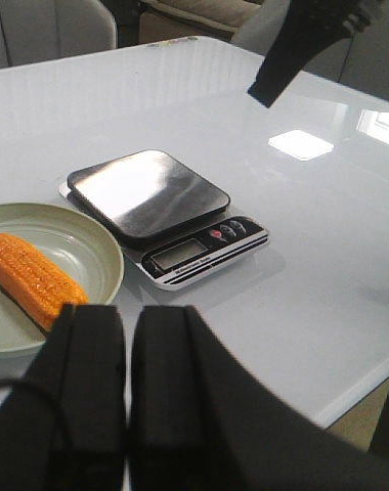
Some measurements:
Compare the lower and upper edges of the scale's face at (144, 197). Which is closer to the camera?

lower

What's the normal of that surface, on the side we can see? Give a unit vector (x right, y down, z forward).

x=0.13, y=-0.78, z=-0.61

